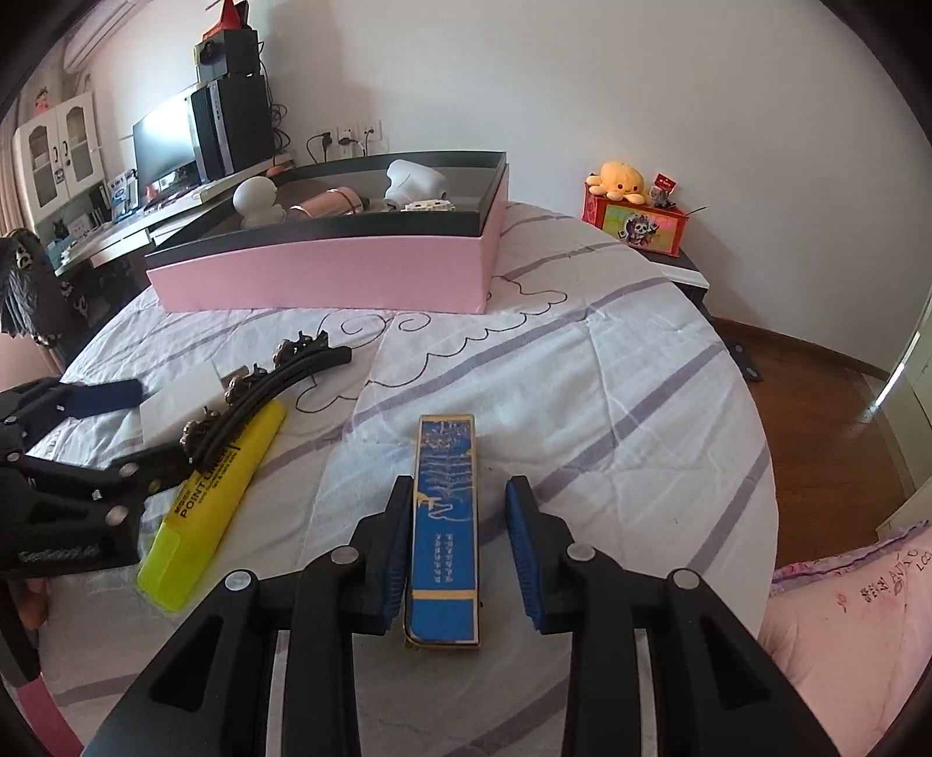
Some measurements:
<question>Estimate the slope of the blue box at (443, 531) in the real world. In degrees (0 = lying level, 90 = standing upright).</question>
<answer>3°</answer>
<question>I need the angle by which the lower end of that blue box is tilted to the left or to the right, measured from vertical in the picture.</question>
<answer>Left by 1°</answer>
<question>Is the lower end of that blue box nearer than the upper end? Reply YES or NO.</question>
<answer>YES</answer>
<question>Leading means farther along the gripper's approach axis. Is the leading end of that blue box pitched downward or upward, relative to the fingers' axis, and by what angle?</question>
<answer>Up by 28°</answer>
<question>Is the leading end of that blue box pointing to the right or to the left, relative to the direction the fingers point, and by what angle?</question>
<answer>Left by 1°</answer>
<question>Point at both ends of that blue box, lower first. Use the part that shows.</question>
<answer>(442, 646) and (445, 414)</answer>
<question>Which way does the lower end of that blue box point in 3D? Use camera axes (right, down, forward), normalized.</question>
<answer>[0.03, 0.64, -0.76]</answer>
